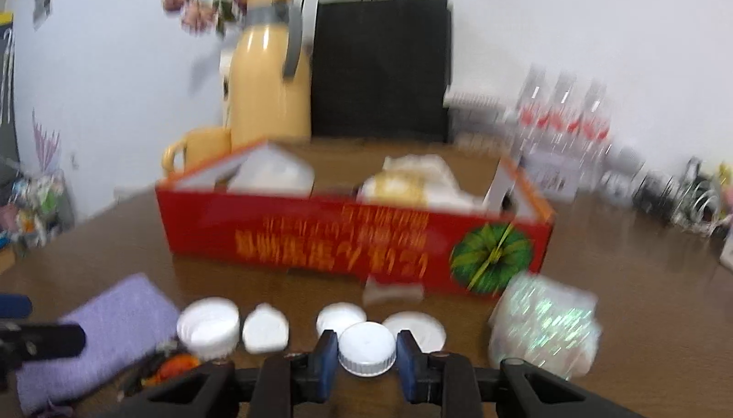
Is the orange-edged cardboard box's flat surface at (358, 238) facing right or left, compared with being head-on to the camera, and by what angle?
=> 15 degrees left.
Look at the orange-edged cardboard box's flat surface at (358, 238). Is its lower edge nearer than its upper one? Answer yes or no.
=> No.
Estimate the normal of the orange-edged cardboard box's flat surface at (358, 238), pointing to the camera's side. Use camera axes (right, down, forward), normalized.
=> [-0.21, 0.39, -0.90]
